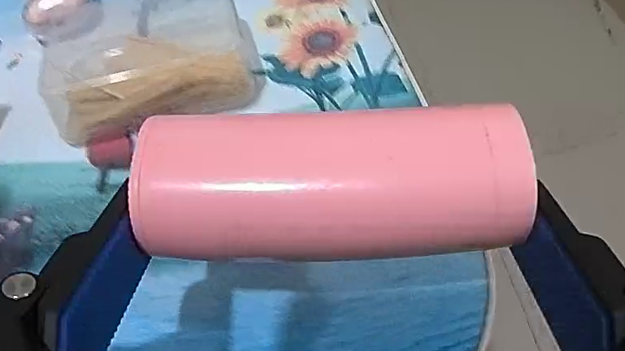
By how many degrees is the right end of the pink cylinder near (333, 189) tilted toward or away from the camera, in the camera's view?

0°.

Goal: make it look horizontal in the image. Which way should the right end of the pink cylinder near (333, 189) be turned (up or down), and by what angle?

Turn it down by 2°.

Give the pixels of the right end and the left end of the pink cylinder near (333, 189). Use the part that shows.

(536, 175) and (129, 187)

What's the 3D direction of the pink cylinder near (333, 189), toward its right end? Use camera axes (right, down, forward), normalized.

x=1.00, y=-0.02, z=-0.04

